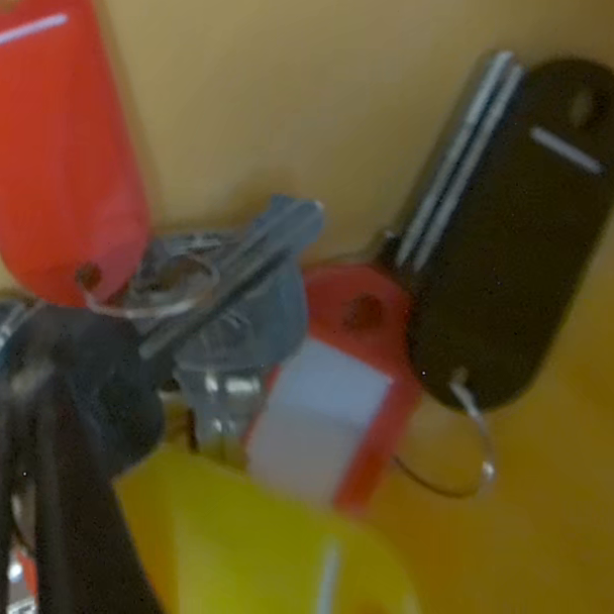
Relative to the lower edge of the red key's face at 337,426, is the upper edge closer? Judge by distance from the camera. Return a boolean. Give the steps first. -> Normal (right, down, forward): x=0.35, y=0.50, z=-0.79
Result: true
